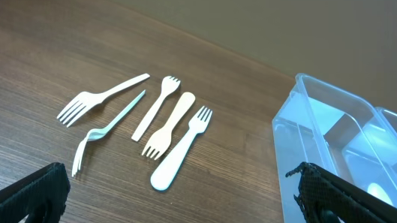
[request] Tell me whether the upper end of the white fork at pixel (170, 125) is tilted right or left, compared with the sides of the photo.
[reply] right
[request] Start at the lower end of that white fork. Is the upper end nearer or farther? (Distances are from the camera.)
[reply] farther
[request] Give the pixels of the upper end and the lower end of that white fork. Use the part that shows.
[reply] (191, 93) and (148, 159)
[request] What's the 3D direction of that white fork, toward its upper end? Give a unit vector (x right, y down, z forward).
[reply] (0.29, -0.54, 0.79)
